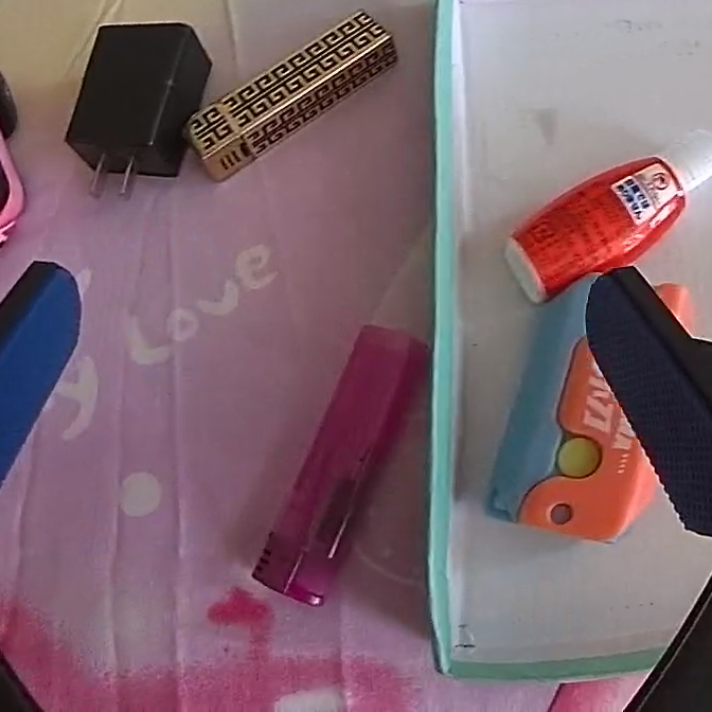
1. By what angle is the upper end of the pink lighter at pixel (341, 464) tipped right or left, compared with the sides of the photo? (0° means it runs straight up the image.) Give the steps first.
Ends: upper (397, 331); lower (279, 593)
Result: right by 24°
